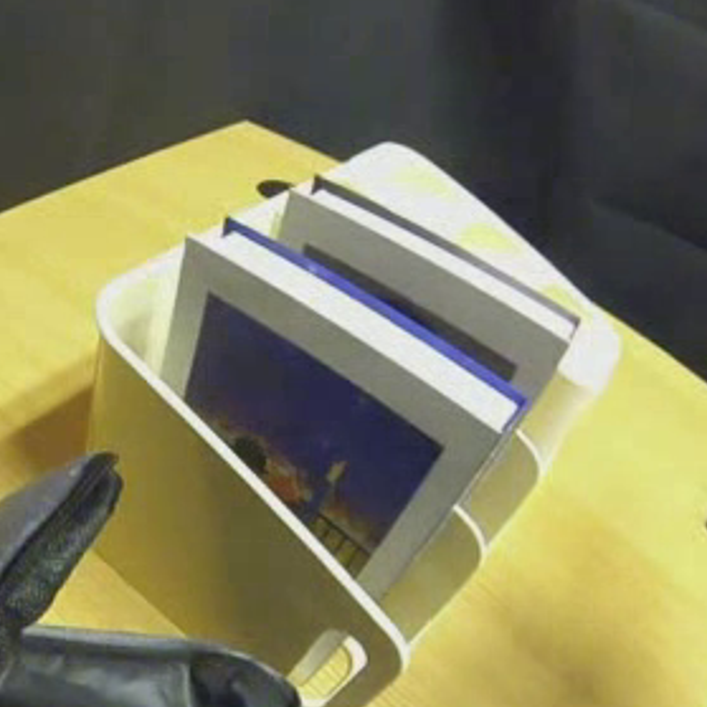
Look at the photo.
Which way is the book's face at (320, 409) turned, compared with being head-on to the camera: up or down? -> Down.
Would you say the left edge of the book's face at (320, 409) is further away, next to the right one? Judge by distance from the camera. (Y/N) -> Y
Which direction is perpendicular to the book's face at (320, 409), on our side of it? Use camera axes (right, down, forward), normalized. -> [-0.53, 0.36, -0.77]
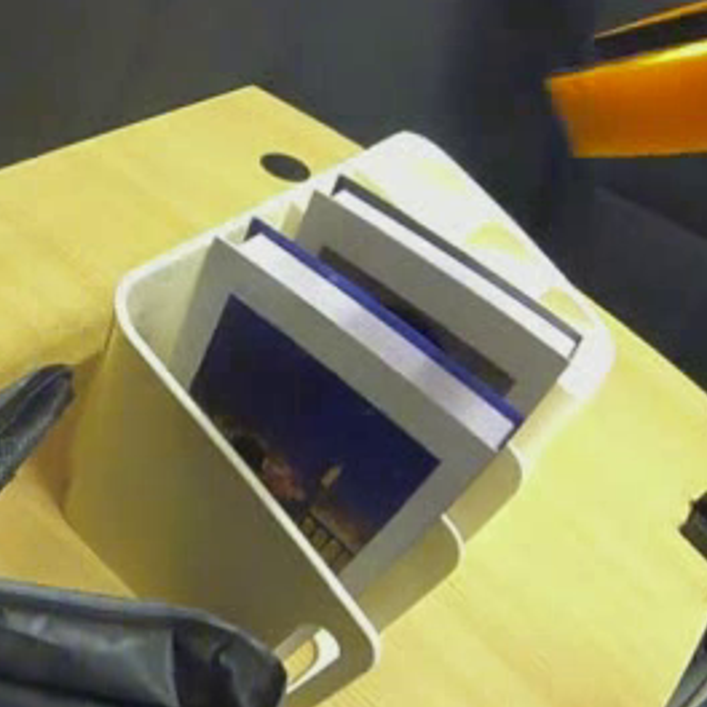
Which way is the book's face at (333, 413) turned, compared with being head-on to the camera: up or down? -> Down.
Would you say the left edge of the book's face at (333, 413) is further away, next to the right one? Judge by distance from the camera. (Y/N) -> Y
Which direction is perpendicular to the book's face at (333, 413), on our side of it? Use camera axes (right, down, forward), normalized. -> [-0.54, 0.35, -0.76]
